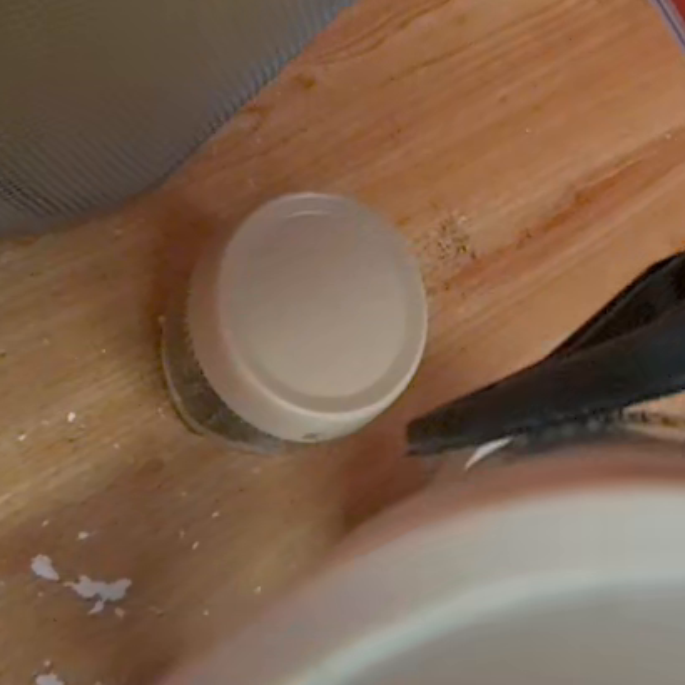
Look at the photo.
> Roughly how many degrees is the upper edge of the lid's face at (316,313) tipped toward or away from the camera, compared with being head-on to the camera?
Away by 16 degrees
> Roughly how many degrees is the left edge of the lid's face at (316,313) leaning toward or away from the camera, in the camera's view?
Toward by 23 degrees
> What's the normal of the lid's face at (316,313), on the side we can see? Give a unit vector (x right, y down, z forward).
x=0.40, y=-0.24, z=-0.88
